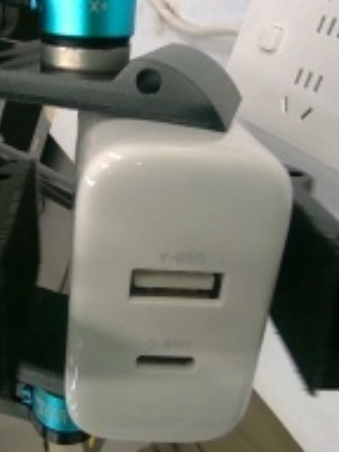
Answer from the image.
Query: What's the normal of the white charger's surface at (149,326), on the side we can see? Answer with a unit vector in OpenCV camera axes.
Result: x=0.08, y=0.48, z=-0.87
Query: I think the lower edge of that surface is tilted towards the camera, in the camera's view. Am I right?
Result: no
